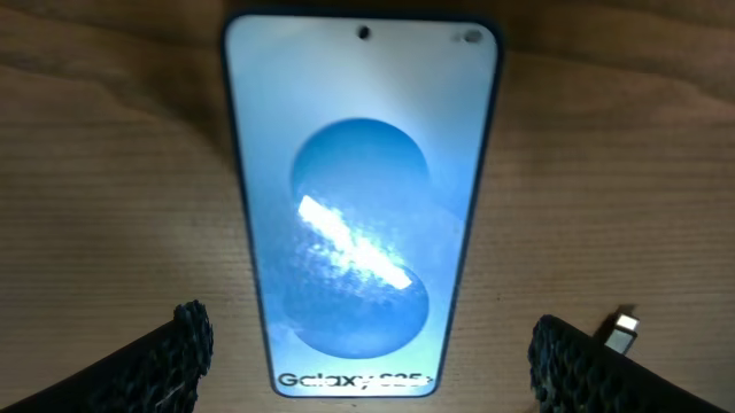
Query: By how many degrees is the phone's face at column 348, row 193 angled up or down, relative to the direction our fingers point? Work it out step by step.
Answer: Normal (right, down, forward): (0.03, 0.49, -0.87)
Fingers: (0.01, -0.44, 0.90)
Result: 3° down.
